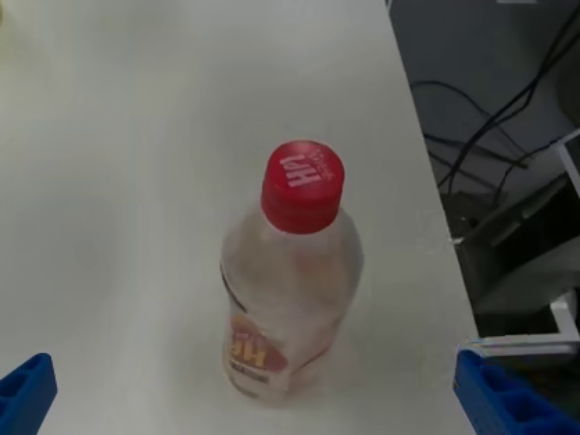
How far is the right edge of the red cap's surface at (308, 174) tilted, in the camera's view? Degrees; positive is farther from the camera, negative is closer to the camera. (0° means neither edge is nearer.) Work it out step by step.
Normal (right, down, forward): [0.09, -0.54, -0.84]
Result: 8

